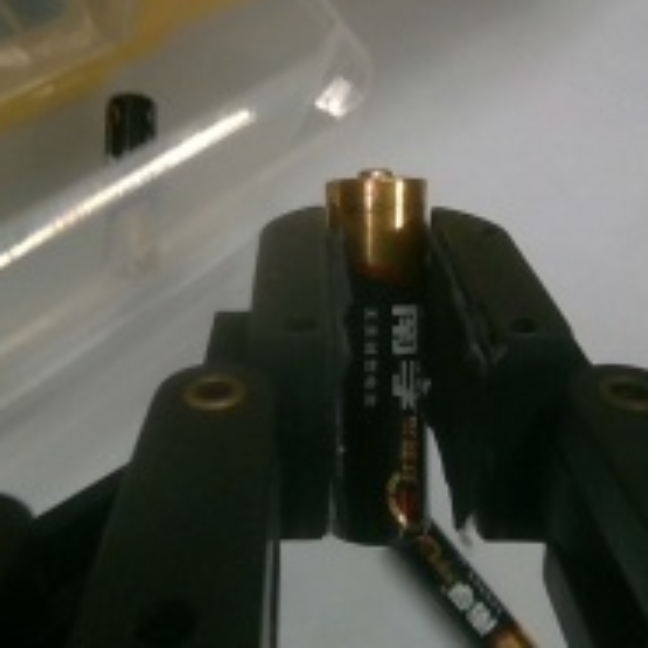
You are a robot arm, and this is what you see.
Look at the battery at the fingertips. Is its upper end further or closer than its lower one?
closer

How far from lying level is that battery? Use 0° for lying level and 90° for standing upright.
24°

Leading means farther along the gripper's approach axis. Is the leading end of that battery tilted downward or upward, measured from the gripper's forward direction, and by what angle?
up by 71°

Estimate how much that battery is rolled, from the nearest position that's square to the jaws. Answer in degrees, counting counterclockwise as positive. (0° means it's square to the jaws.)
1

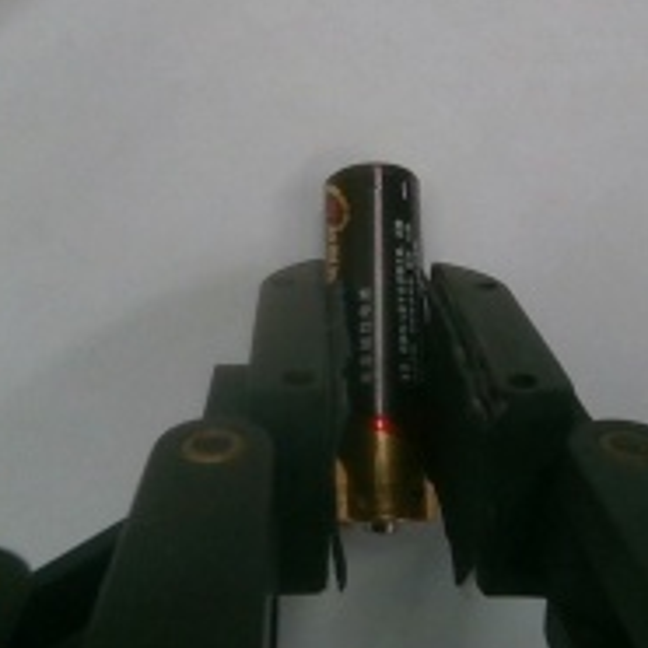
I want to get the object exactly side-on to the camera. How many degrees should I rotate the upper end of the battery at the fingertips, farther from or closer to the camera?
turn it closer to the camera by 7°

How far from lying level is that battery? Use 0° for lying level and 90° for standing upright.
4°

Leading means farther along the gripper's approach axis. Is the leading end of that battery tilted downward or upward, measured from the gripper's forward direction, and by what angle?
up by 61°

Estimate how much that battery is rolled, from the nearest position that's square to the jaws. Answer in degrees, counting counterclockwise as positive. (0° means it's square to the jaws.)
2

